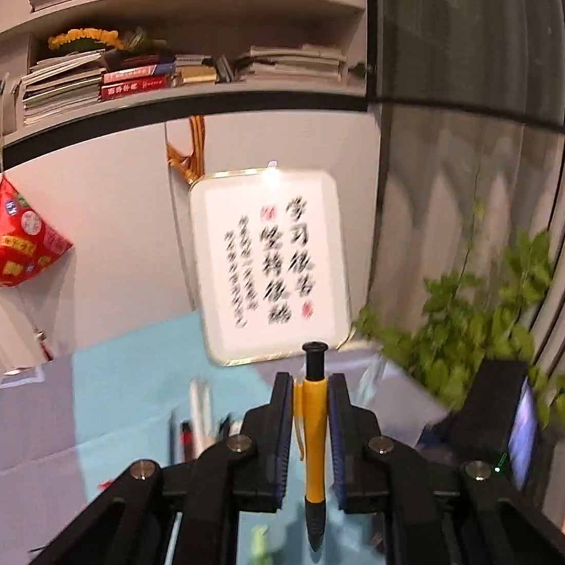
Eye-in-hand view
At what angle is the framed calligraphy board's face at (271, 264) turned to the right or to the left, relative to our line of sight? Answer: to the right by 6 degrees
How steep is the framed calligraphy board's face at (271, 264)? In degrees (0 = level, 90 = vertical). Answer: 64 degrees
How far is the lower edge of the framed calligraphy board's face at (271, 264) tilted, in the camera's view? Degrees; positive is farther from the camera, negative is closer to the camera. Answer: 0
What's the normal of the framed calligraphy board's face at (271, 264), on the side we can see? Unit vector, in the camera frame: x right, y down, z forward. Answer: (0.14, 0.06, -0.99)
